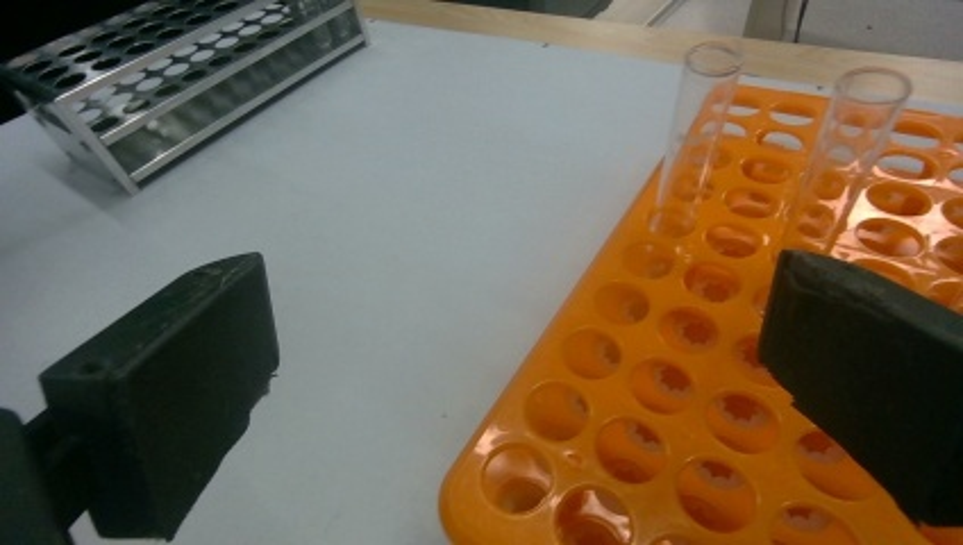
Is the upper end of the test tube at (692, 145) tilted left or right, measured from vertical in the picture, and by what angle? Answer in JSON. {"direction": "right", "degrees": 14}
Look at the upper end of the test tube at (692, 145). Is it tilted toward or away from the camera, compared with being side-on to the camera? Toward
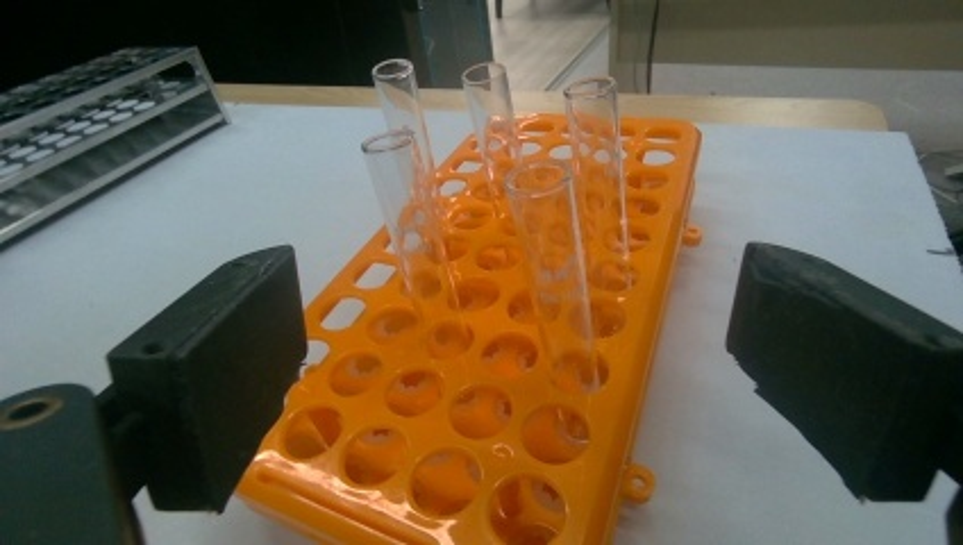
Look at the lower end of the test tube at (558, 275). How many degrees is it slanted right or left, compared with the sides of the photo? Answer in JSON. {"direction": "right", "degrees": 11}
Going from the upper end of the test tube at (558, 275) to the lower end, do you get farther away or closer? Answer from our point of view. Farther away
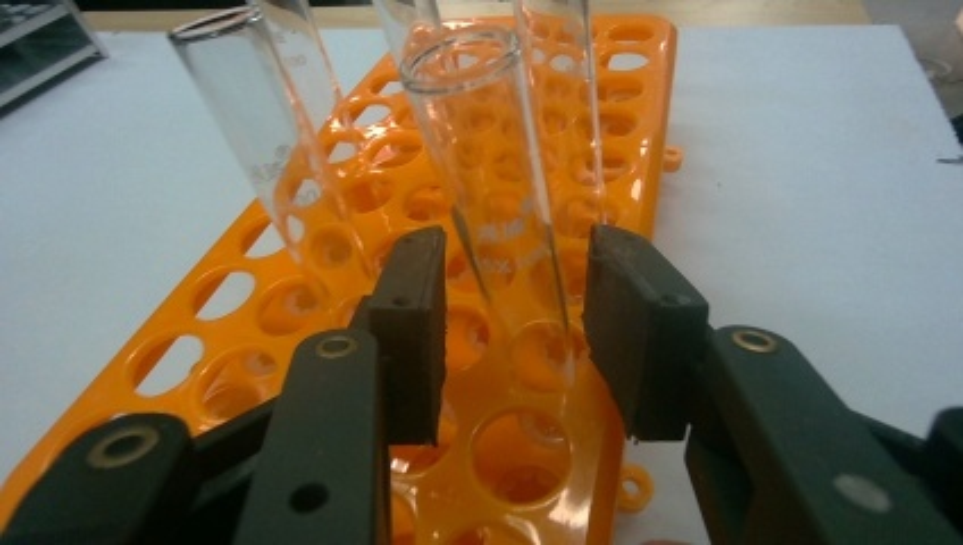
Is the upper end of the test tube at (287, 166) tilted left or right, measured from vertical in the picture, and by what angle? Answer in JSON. {"direction": "left", "degrees": 26}
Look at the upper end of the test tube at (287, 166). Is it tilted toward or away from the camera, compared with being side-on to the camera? Toward
